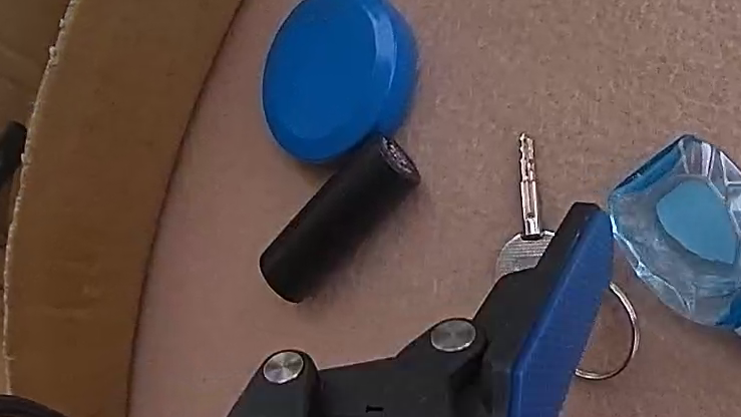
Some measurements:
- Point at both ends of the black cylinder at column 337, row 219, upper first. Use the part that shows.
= column 404, row 148 and column 274, row 292
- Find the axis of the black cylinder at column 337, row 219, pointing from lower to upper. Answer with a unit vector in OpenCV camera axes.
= [0.65, -0.64, -0.41]
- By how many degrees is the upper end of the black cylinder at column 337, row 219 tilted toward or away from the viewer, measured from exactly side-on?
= toward by 28 degrees
